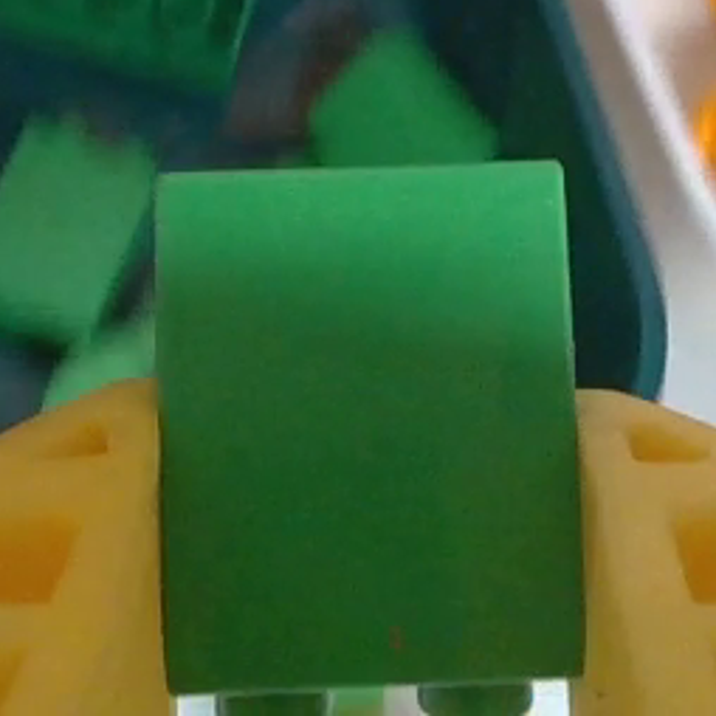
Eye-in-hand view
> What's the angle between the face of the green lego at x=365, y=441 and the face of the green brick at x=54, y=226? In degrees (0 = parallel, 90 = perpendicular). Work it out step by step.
Normal (right, down, forward): x=0.01, y=0.11, z=-0.99
Other normal: x=0.17, y=-0.20, z=-0.96
Result: 20 degrees
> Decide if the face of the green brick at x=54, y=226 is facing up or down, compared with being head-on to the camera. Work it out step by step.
Normal (right, down, forward): x=0.17, y=-0.20, z=-0.96
Result: Up
